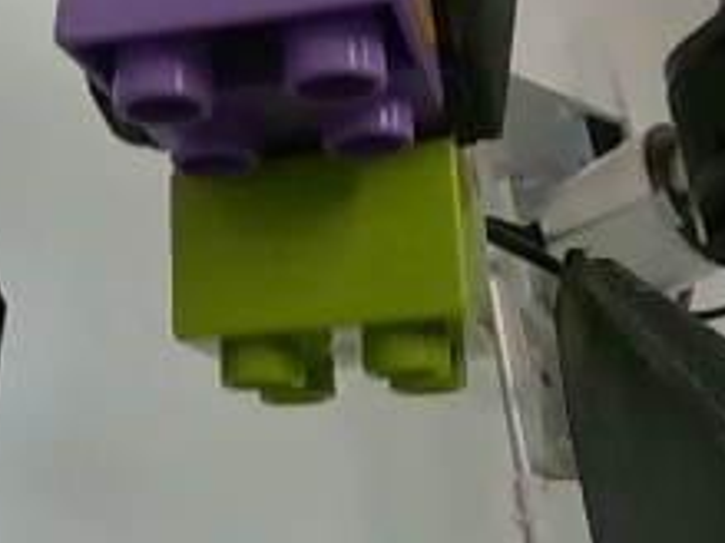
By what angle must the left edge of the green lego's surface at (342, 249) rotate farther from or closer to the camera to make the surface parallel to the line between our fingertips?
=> Turn it closer to the camera by 15 degrees
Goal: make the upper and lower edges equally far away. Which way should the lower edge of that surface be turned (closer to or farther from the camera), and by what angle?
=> Turn it farther from the camera by 15 degrees
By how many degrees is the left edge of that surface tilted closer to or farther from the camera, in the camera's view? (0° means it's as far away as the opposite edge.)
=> Farther by 15 degrees
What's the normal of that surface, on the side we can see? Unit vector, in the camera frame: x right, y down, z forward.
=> (-0.24, -0.24, -0.94)
